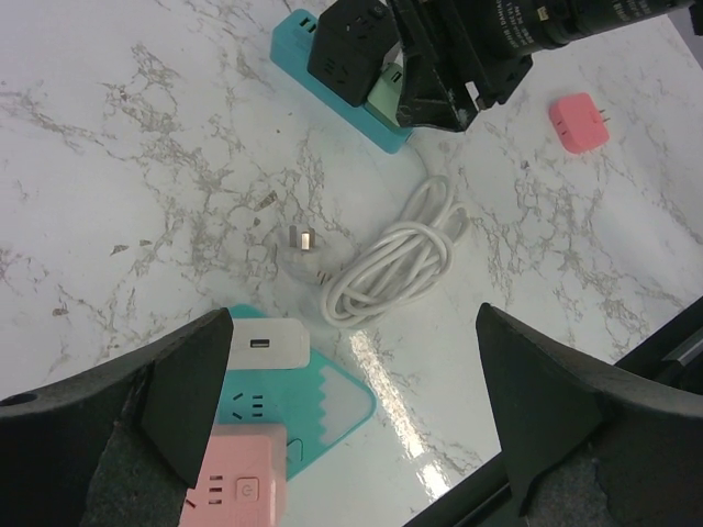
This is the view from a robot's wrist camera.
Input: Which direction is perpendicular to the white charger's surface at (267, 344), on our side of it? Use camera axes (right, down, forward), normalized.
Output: x=0.04, y=-0.22, z=-0.97
